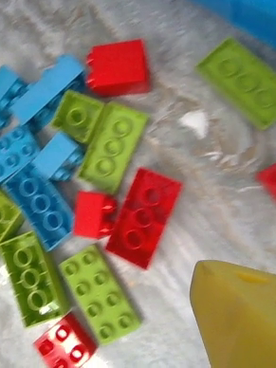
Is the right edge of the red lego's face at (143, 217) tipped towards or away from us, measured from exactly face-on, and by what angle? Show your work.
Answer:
Normal (right, down, forward): [-0.13, -0.06, -0.99]
Result: Towards us by 6 degrees
